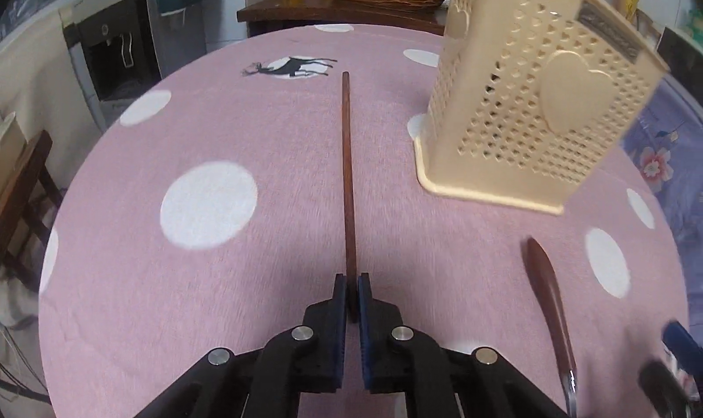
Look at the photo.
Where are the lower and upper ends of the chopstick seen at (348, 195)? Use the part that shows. (353, 319) and (344, 71)
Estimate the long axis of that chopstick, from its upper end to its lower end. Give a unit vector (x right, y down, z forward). (0.03, 0.80, -0.59)
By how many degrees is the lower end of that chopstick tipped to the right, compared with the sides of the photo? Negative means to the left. 2
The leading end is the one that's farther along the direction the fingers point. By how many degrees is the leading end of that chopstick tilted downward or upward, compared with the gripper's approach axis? up by 39°
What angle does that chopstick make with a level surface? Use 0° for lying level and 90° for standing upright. 0°
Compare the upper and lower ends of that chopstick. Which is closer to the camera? lower
